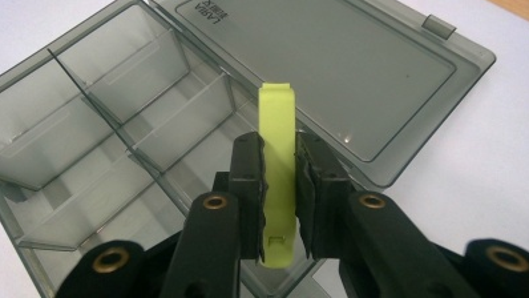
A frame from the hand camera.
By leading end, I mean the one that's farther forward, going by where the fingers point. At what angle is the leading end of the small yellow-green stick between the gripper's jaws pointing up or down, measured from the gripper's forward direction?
75° up

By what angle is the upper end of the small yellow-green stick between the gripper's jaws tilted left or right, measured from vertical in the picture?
2° left

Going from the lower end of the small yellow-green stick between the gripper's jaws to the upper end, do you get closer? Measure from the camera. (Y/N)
Y

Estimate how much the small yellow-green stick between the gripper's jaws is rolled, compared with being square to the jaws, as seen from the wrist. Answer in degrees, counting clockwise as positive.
-3

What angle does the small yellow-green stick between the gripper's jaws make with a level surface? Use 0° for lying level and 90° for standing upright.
27°

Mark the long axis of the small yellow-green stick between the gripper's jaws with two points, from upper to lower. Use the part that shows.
(275, 83) and (282, 268)

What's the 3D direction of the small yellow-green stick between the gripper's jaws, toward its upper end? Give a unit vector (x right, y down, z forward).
x=-0.04, y=-1.00, z=-0.09

